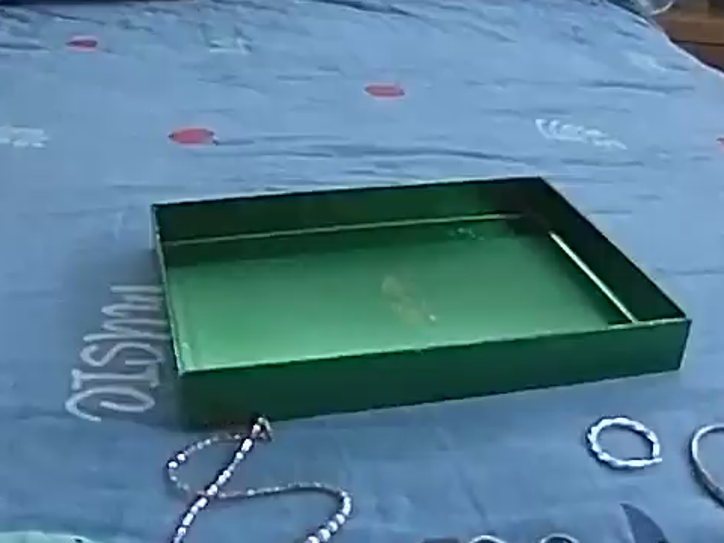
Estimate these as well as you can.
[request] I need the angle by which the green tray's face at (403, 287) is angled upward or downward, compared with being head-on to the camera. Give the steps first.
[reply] Normal (right, down, forward): [0.04, -0.88, -0.48]
Result: upward by 60°
